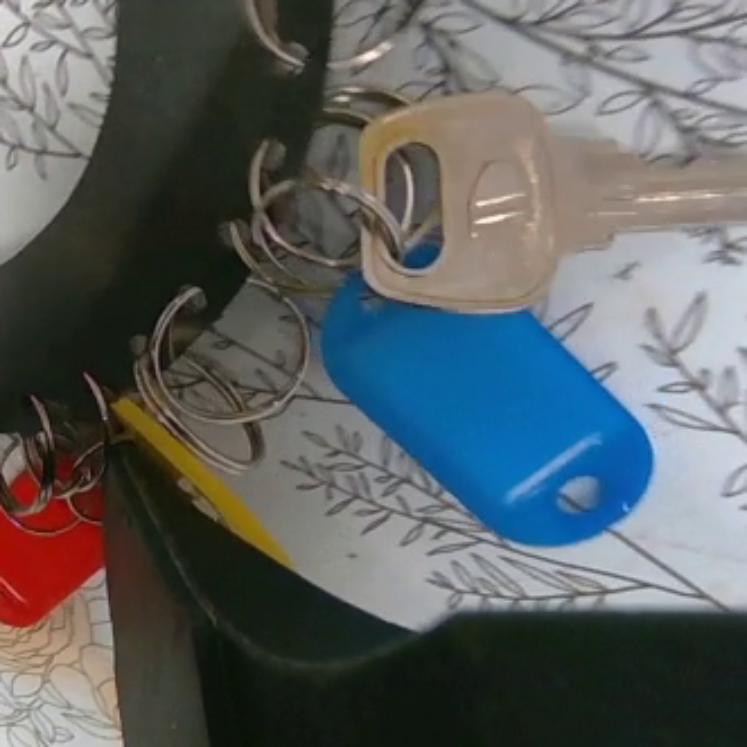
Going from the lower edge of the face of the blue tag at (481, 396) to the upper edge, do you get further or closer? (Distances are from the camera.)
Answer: Closer
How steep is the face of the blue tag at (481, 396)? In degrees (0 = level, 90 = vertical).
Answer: 19°
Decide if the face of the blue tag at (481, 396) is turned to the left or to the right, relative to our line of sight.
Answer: To the right
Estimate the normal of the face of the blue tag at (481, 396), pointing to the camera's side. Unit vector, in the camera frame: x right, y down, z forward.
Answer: x=0.10, y=0.28, z=-0.96
